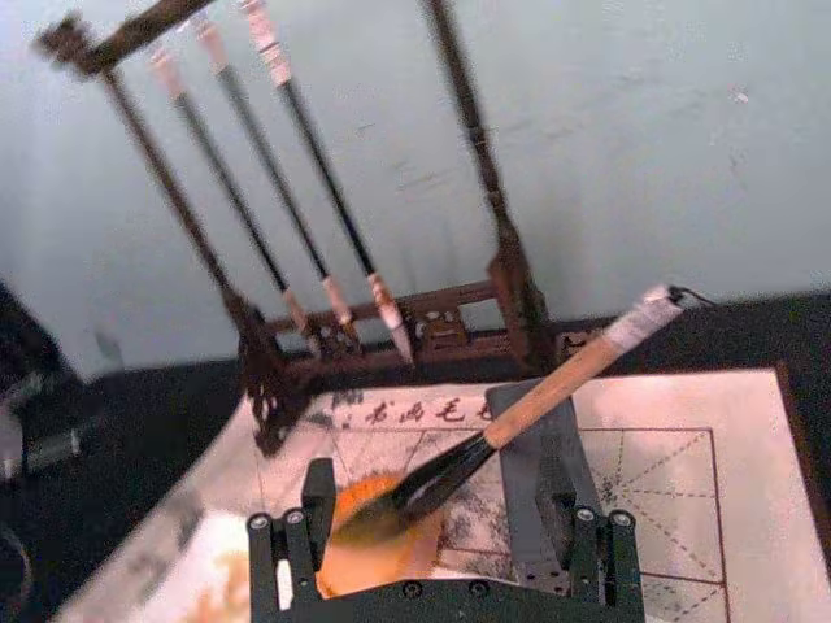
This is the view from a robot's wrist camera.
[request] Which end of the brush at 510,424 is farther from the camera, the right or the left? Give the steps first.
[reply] Ends: right 681,290; left 340,556
Axis, left to right (right, down, forward): [0.62, -0.65, -0.44]
Result: The left end
